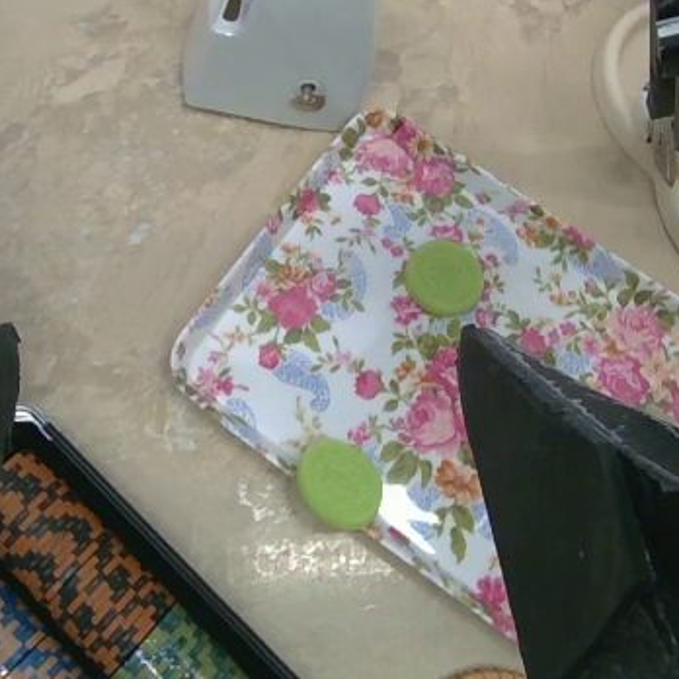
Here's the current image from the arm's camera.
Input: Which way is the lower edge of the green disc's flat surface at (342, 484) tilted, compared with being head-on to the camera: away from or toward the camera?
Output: Toward.
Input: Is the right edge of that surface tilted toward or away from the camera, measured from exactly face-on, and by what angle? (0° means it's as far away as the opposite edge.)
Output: Away by 21 degrees.
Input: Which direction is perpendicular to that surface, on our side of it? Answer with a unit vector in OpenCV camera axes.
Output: (0.34, -0.44, -0.83)
